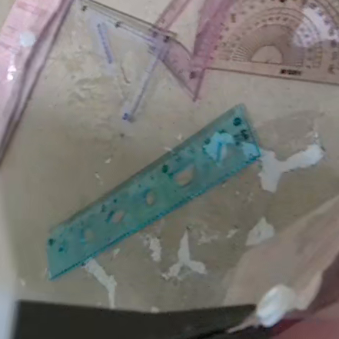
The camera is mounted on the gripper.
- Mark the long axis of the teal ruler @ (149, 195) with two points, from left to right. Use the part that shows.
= (42, 263) and (256, 127)
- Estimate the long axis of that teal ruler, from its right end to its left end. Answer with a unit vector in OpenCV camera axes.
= x=-0.76, y=0.47, z=0.45
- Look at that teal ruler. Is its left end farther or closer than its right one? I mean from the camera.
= farther
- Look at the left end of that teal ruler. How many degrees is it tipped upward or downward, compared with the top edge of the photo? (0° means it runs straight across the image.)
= 32° downward
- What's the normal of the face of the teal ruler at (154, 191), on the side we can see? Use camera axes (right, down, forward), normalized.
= x=-0.60, y=-0.22, z=-0.77
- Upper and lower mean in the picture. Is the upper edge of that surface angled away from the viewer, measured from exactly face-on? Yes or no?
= yes
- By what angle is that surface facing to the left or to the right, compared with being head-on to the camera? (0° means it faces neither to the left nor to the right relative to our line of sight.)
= 39° to the left
